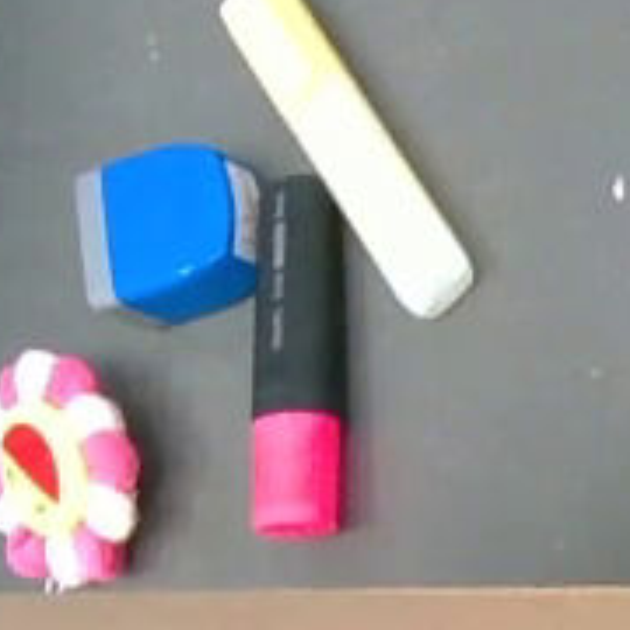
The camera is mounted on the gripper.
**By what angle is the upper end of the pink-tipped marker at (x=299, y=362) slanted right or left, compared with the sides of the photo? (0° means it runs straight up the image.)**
2 deg right.

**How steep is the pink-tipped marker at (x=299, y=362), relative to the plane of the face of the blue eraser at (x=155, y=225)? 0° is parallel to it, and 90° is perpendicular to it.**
4 deg.

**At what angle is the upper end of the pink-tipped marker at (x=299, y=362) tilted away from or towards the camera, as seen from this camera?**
21 deg away.

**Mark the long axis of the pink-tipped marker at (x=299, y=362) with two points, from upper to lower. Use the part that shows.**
(x=304, y=174) and (x=294, y=539)

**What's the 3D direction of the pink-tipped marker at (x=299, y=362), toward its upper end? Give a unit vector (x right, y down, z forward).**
[0.09, -0.92, 0.38]

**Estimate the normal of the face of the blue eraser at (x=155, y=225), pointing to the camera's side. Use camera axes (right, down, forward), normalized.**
[-0.64, -0.29, -0.71]

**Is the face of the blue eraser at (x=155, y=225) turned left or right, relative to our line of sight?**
Left.

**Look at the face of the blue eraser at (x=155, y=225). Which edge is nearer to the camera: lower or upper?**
Lower.

